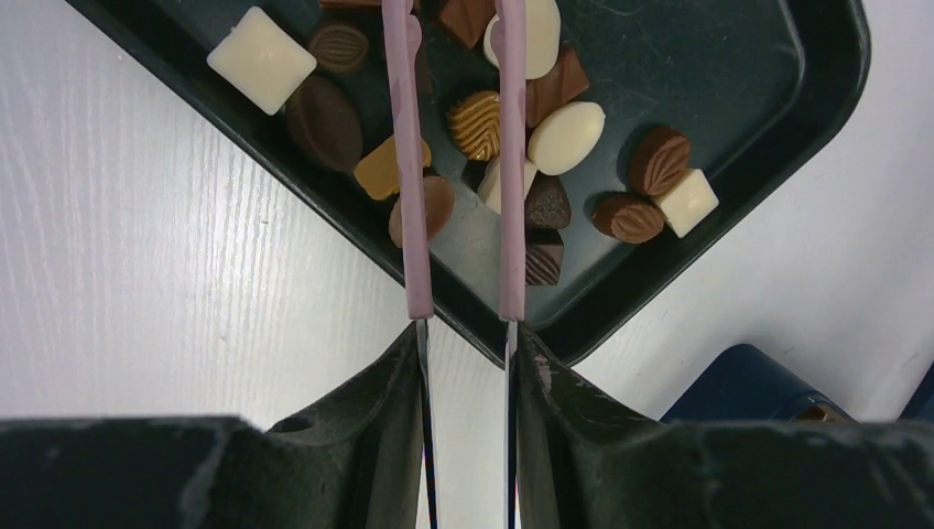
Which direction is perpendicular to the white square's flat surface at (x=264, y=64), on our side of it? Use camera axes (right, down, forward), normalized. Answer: (0.28, 0.39, -0.88)
